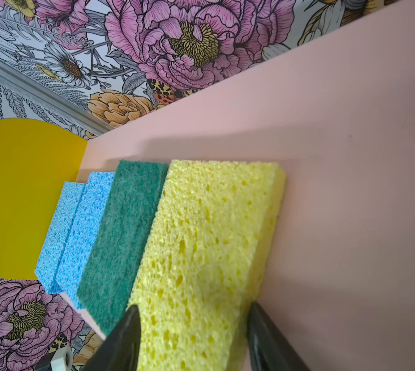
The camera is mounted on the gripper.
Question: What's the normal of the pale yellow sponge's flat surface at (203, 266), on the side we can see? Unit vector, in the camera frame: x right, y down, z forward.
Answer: (-0.54, -0.35, -0.77)

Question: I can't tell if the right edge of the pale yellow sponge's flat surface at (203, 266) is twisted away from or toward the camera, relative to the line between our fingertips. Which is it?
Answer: toward

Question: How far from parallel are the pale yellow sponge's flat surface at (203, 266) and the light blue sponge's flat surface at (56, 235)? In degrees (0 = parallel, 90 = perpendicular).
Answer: 4 degrees

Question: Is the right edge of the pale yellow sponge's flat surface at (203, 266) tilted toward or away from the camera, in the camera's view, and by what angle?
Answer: toward by 34 degrees

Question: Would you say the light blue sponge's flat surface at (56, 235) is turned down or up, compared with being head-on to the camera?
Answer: up

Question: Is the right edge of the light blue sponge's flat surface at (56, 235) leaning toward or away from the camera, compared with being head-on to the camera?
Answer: toward

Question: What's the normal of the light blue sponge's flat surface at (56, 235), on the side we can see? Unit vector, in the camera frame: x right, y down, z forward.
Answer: (-0.59, -0.32, -0.74)

